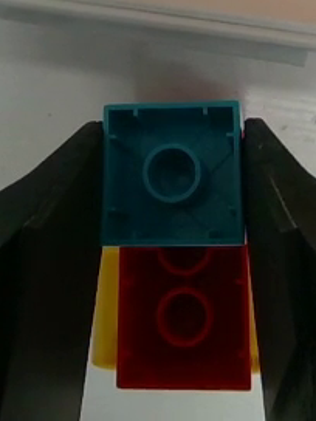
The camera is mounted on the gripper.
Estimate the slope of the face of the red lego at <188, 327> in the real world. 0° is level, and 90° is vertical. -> 38°
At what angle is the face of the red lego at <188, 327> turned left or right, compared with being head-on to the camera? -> Left by 9°
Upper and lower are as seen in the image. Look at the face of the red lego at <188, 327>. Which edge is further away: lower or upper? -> The lower edge
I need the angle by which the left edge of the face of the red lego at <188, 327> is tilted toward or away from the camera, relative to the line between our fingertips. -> Away from the camera by 7°
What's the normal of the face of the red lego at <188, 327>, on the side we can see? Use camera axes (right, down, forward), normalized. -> [-0.20, 0.07, -0.98]
